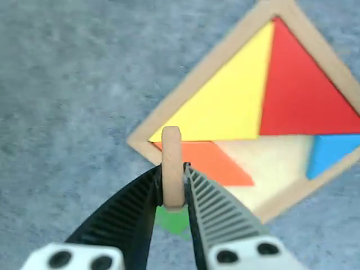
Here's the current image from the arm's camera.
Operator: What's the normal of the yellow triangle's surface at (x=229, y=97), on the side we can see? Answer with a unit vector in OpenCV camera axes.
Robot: [-0.04, 0.42, -0.91]
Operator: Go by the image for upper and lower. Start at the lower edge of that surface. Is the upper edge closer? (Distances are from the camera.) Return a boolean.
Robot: True
